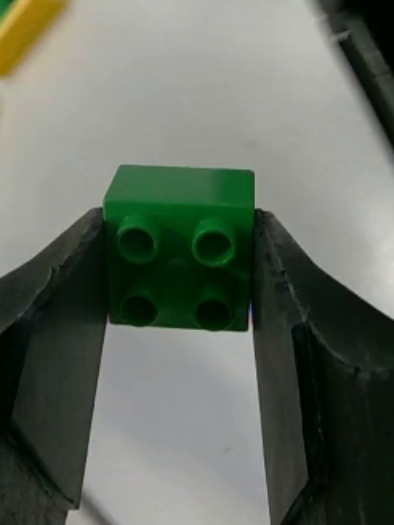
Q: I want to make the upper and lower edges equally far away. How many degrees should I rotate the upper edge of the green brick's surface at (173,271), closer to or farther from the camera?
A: turn it farther from the camera by 35 deg
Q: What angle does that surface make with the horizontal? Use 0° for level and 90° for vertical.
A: 43 deg
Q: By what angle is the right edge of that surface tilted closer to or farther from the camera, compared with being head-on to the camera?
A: closer to the camera by 5 deg
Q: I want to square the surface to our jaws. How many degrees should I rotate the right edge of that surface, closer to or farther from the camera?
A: turn it farther from the camera by 1 deg
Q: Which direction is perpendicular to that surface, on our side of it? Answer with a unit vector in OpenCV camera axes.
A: x=-0.03, y=0.56, z=-0.83
